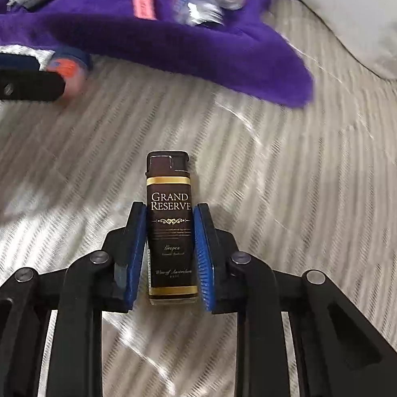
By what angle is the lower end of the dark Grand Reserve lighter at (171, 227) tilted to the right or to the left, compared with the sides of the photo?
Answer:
Right by 3°
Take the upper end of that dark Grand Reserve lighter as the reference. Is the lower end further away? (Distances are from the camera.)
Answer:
No
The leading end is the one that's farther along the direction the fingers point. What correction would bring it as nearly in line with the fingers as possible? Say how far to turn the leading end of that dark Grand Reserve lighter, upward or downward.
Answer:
Turn it down by 49°
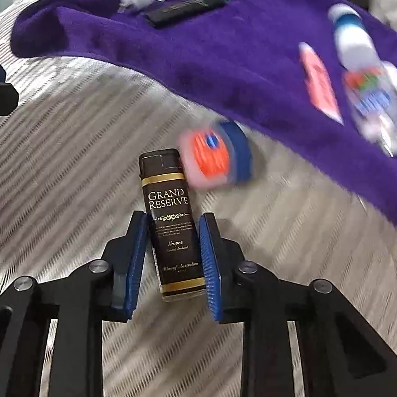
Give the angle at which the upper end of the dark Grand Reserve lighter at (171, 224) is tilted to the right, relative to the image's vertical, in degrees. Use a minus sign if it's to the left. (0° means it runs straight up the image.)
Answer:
-13
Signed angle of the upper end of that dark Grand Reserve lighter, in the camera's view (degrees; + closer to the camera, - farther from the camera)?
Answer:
-12
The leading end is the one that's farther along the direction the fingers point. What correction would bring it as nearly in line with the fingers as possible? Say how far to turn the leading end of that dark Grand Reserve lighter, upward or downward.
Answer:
Turn it down by 48°
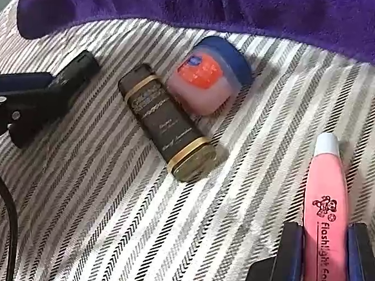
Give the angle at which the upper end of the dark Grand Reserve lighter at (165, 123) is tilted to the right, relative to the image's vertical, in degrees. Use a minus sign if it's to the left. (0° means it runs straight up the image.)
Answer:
-34
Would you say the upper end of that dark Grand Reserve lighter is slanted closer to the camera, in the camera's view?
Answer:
No
